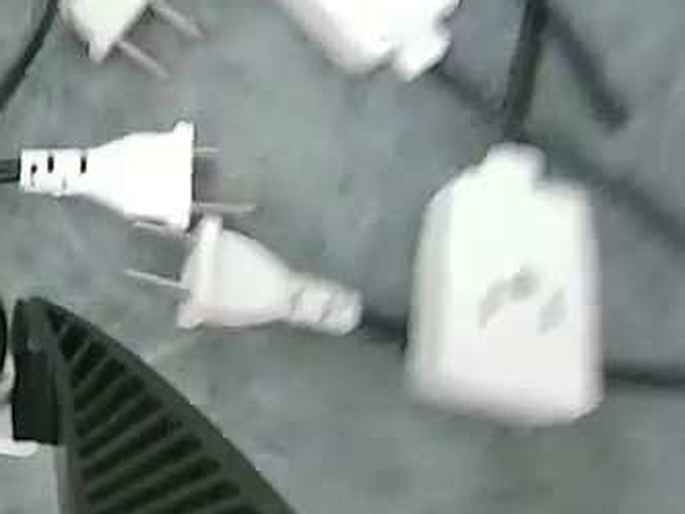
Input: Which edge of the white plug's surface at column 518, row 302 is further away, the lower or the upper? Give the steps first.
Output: Normal (right, down, forward): [0.25, -0.25, -0.93]
Result: upper
